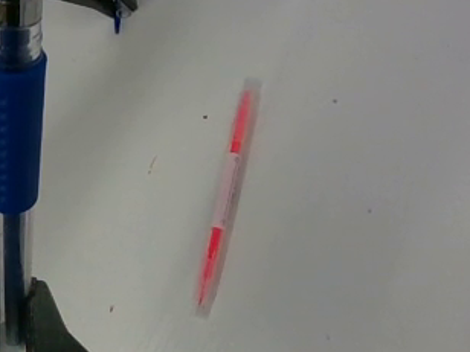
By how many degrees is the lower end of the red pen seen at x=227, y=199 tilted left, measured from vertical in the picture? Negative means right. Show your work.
Ends: lower x=201, y=315; upper x=253, y=79
Result: 12

